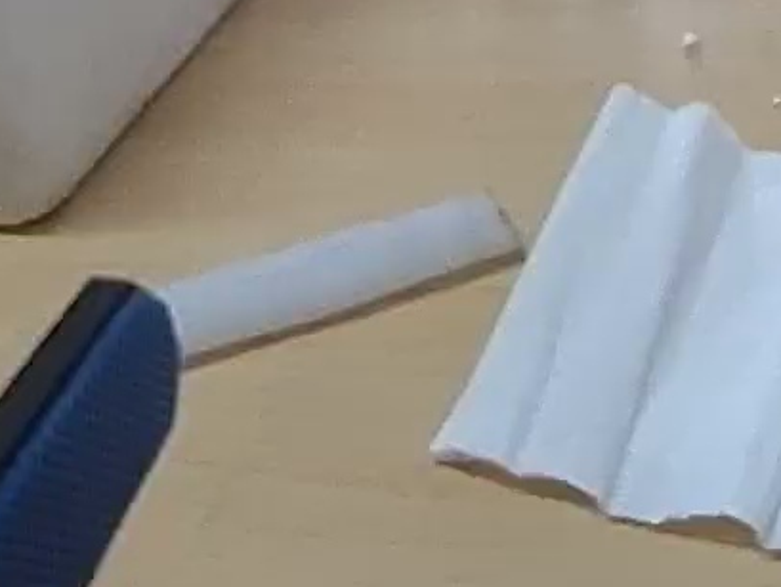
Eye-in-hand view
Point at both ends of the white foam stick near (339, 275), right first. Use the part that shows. (516, 215) and (162, 332)
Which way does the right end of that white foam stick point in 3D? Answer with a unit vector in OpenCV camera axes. (0.94, -0.33, 0.01)
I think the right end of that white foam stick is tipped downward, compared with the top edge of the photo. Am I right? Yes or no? No.
